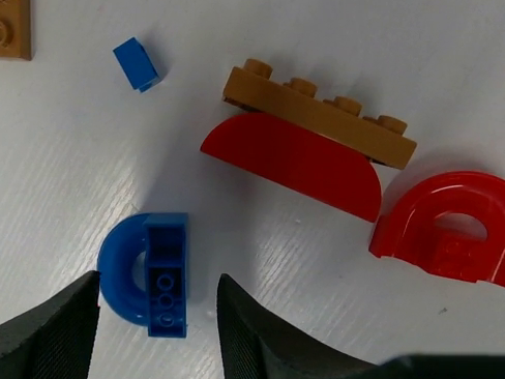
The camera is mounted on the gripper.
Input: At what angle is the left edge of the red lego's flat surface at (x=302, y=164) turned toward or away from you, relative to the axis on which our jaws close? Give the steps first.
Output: Normal (right, down, forward): [0.09, 0.14, -0.99]
Line between the fingertips: [0.98, 0.02, 0.18]
Result: 5 degrees away from me.
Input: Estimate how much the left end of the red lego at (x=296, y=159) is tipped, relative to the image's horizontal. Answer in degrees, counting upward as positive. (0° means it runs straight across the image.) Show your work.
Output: Ends: left (x=212, y=122); right (x=387, y=200)
Result: 24
